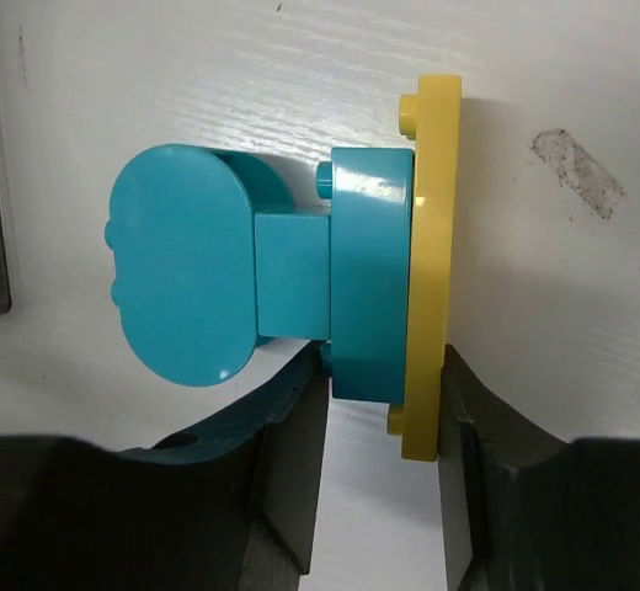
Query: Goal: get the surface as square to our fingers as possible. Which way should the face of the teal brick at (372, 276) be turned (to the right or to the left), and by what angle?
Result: Turn it 6° right
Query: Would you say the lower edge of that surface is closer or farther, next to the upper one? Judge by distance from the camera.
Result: Farther
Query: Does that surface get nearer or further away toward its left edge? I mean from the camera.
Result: Further away
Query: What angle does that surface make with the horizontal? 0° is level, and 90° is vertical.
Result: 3°
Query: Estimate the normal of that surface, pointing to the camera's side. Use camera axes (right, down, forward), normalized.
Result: [-0.25, 0.22, -0.94]
